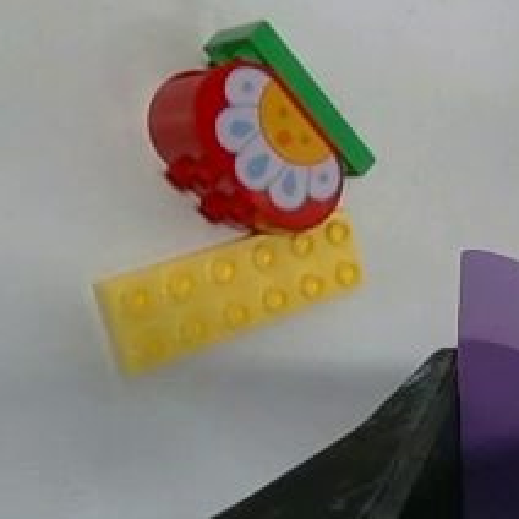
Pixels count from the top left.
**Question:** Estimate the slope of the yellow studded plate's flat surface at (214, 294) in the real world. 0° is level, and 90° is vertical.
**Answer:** 0°.

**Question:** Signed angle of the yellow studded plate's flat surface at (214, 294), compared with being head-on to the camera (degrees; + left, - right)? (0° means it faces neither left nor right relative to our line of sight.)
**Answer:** -27

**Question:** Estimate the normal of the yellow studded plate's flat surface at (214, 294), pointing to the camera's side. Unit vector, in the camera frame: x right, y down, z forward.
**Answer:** [0.50, 0.02, -0.87]

